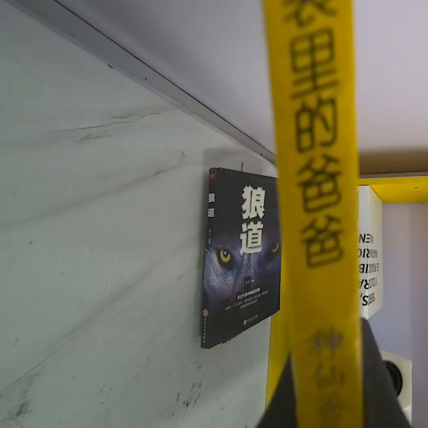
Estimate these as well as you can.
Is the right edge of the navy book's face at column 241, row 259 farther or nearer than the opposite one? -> farther
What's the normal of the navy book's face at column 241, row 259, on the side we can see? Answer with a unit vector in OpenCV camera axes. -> (0.66, 0.04, -0.75)
